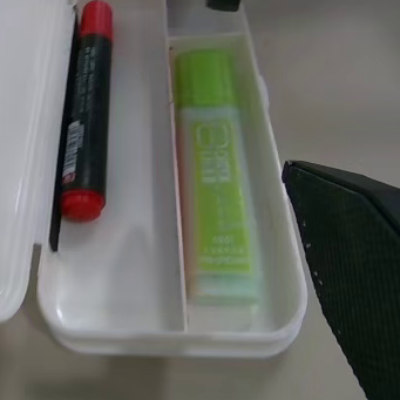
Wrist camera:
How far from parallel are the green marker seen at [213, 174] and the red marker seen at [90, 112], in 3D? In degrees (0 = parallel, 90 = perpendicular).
1°.
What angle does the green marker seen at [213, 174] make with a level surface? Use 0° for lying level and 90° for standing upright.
0°.
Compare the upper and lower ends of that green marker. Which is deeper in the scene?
Upper.
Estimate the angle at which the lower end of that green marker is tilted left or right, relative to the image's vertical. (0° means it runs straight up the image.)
5° right.
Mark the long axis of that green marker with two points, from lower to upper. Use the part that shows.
[224, 304] and [202, 49]
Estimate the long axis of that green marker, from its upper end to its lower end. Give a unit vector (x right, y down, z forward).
x=0.04, y=0.88, z=-0.47
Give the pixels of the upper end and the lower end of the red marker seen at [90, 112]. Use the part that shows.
[99, 0] and [81, 221]
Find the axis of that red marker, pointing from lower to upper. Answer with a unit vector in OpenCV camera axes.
x=-0.06, y=-0.88, z=0.48
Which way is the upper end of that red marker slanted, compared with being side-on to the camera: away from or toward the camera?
Away.
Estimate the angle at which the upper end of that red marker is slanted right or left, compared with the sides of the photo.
5° right.
